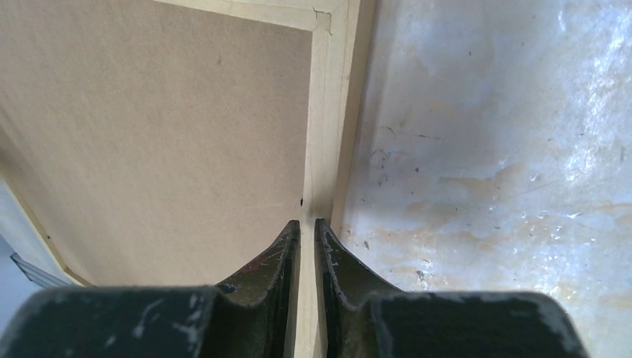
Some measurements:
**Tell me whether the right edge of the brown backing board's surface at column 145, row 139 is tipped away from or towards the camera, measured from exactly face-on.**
Towards the camera

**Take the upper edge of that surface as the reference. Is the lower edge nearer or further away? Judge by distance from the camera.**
Further away

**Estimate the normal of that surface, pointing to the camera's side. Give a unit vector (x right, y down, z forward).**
x=-0.45, y=0.51, z=-0.74

